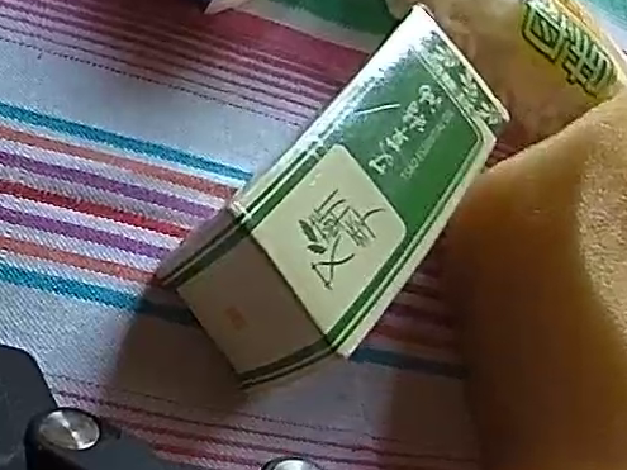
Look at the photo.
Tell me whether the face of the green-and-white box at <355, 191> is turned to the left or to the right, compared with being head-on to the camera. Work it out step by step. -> Normal (right, down, forward): [0.52, -0.33, -0.79]
Result: To the right
